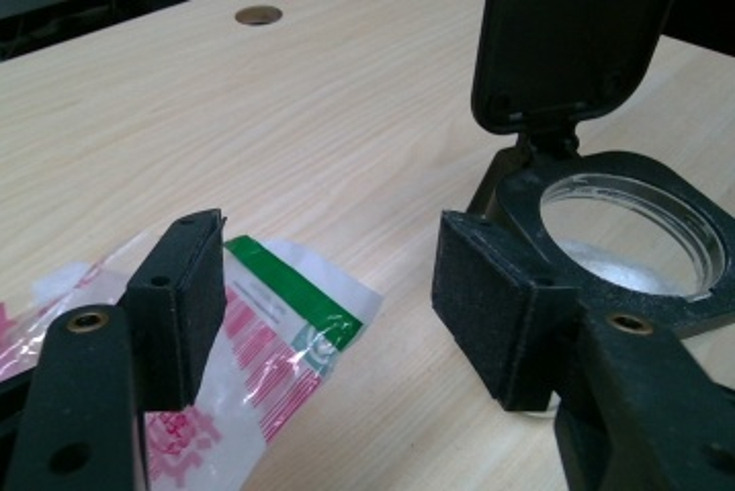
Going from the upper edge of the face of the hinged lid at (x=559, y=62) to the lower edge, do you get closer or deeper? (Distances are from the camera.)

Deeper.

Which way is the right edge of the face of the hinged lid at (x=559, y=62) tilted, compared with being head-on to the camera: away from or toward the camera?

Away from the camera.

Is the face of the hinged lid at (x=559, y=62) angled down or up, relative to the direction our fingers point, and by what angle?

Down by 19 deg.

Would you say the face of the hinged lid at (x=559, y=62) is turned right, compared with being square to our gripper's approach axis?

Yes.

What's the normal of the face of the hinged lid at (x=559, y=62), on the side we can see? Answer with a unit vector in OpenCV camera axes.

x=0.33, y=0.58, z=-0.74

